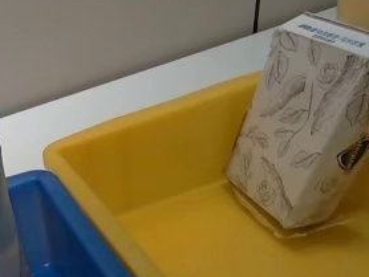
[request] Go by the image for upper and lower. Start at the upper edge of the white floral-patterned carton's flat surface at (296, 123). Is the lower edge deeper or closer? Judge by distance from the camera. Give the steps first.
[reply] Normal (right, down, forward): x=-0.82, y=0.12, z=-0.56
Result: deeper
